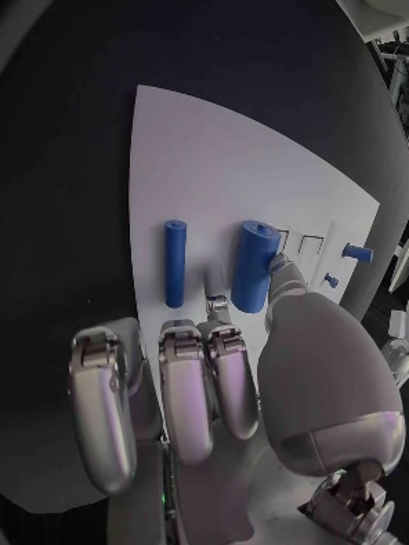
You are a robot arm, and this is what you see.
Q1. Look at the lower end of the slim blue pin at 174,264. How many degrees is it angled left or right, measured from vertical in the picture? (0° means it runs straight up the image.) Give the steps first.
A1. Ends: lower 175,308; upper 176,220
Result: 1 degree left

